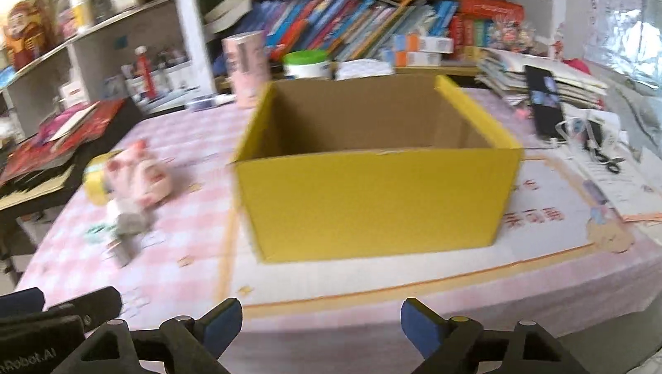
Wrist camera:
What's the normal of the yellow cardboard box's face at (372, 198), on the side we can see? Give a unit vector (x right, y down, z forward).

[0.04, 0.60, -0.80]

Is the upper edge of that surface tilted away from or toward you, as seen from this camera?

Toward.

